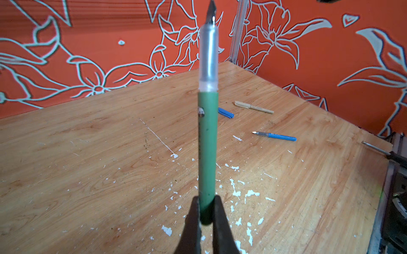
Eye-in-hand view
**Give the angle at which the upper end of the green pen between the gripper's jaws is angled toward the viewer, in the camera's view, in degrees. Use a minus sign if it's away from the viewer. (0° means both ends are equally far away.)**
8

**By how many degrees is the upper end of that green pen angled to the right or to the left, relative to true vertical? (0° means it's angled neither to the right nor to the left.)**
6° left

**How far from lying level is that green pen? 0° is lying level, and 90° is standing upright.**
56°

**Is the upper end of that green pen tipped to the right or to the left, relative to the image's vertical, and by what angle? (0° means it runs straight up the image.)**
1° right

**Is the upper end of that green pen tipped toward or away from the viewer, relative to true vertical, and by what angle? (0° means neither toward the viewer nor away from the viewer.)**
34° away

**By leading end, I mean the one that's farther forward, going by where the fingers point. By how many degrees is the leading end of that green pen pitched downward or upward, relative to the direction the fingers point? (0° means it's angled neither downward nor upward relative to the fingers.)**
71° up

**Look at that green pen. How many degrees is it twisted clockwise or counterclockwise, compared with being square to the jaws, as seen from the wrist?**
1° CW

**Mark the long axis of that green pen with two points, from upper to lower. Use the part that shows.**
(210, 0) and (205, 224)

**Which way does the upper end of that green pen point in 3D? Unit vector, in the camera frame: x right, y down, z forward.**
x=0.02, y=-0.99, z=-0.16

